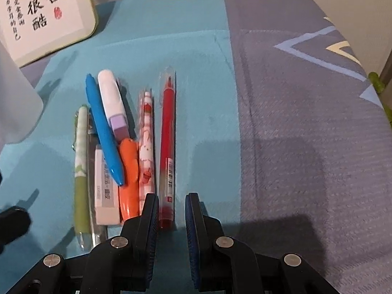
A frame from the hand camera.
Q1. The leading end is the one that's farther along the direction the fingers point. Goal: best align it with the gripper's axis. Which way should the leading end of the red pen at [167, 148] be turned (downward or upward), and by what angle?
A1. turn it downward by 43 deg

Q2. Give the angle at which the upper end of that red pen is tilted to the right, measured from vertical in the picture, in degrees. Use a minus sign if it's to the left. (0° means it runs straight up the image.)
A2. 2

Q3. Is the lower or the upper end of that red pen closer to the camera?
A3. the lower end

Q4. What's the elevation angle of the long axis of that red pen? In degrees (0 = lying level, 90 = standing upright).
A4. 0 deg

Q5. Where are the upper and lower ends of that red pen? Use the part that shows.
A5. [170, 68] and [165, 228]

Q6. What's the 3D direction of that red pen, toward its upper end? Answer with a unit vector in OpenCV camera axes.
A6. x=-0.04, y=-0.85, z=0.52

